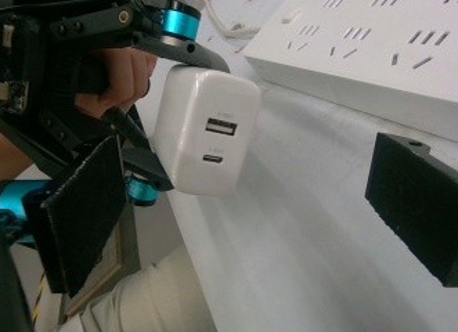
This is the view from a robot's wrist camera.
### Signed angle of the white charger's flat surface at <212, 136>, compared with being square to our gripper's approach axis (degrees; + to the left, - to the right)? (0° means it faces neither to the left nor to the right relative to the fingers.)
-11

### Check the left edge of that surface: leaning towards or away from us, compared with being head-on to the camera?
Towards.

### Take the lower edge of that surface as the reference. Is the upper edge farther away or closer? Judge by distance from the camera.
Closer.

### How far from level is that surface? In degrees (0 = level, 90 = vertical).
76°.

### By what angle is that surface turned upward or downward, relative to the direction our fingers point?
Down by 3°.

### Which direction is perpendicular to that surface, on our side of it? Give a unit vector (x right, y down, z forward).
x=0.22, y=0.35, z=-0.91

